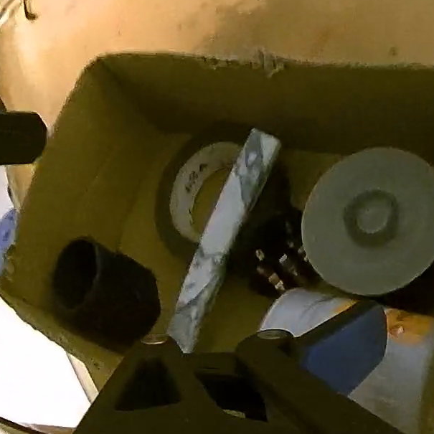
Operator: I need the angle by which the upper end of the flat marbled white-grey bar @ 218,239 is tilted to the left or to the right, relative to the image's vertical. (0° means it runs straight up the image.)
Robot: 23° right
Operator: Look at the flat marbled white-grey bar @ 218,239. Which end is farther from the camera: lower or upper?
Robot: lower
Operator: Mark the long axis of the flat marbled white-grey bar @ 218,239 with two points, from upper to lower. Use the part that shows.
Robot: 269,134 and 176,348
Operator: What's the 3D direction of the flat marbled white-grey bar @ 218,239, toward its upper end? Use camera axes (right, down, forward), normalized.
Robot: (0.44, -0.88, -0.18)
